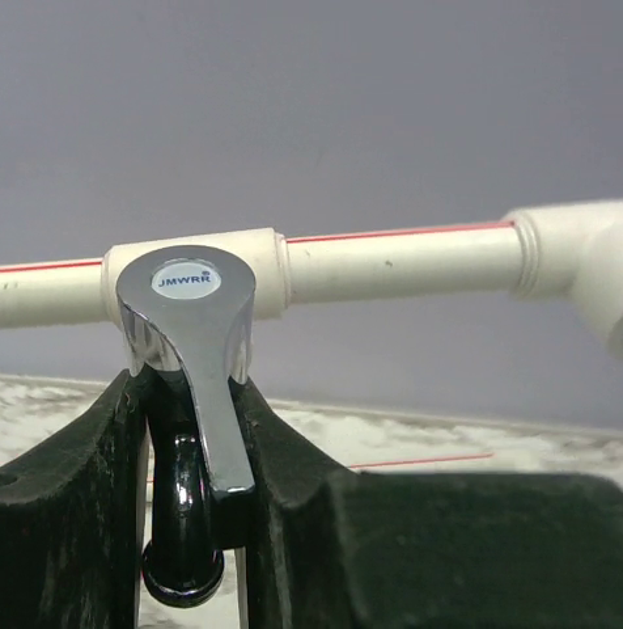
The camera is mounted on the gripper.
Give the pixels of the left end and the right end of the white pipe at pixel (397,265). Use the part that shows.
(289,273) and (521,256)
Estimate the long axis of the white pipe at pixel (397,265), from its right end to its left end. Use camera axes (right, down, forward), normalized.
[-0.98, 0.07, -0.16]
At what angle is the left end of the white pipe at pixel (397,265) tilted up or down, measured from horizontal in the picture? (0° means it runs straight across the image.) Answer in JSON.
{"direction": "down", "degrees": 4}
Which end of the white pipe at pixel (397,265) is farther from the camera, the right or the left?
right
